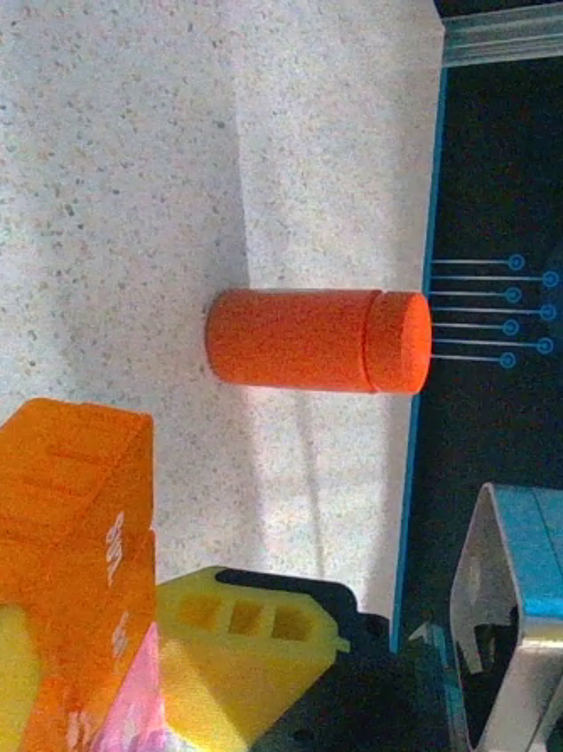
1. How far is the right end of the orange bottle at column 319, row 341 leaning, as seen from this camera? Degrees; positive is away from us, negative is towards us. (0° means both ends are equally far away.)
-26
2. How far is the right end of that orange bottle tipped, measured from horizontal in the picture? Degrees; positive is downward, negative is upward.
0
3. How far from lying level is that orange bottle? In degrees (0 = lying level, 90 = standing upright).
88°
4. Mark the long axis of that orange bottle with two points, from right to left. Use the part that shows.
column 430, row 342 and column 206, row 341
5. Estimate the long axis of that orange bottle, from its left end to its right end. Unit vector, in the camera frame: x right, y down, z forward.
x=0.88, y=0.02, z=-0.47
